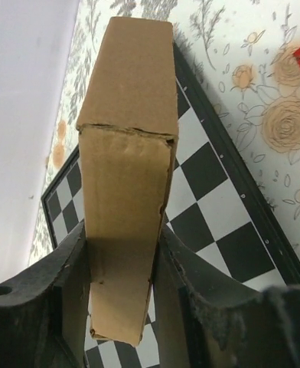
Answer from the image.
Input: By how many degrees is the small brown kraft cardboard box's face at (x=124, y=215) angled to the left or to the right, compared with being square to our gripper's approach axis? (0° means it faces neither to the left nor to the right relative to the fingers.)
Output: Left by 8°.
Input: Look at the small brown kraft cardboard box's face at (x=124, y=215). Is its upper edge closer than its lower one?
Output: Yes.
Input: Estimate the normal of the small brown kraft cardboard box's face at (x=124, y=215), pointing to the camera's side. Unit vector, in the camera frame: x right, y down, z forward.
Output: x=-0.08, y=0.63, z=-0.77
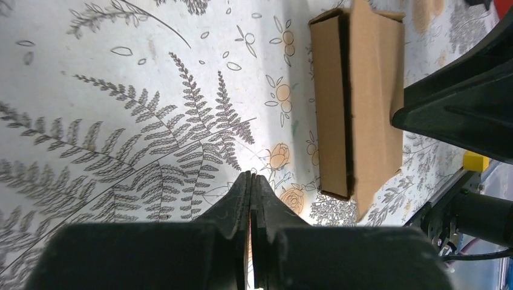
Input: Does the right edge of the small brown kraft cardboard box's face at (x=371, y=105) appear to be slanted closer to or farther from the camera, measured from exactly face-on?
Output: Farther.
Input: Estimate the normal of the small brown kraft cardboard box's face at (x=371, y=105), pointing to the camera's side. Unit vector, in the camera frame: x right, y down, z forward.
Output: x=0.67, y=0.07, z=-0.73
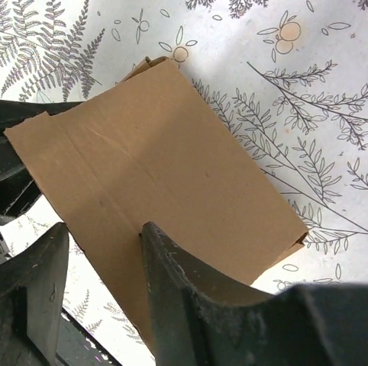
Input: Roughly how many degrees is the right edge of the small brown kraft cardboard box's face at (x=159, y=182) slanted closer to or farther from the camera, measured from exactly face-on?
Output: Farther by 25°.
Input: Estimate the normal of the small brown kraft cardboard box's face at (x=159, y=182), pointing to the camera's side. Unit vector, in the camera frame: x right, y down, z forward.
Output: x=0.46, y=-0.35, z=-0.82
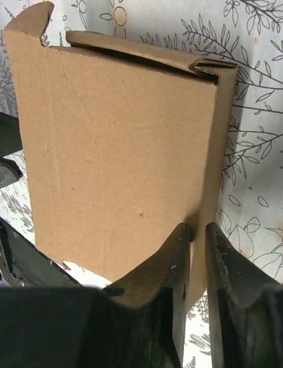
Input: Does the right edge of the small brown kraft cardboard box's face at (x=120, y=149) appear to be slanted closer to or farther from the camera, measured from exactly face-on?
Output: Closer.
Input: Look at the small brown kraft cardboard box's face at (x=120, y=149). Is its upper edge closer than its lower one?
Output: Yes.
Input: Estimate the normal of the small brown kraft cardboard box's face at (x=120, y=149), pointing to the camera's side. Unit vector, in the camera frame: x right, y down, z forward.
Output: x=-0.56, y=0.39, z=-0.73
